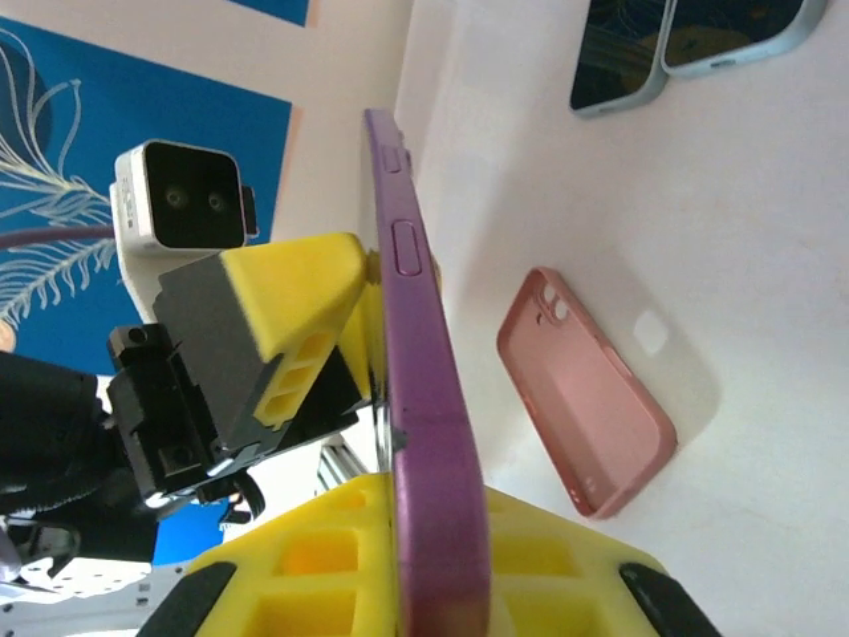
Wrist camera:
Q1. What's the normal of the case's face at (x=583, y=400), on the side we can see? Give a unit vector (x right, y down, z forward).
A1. [-0.90, -0.15, -0.40]

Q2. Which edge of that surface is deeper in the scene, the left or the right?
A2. Left

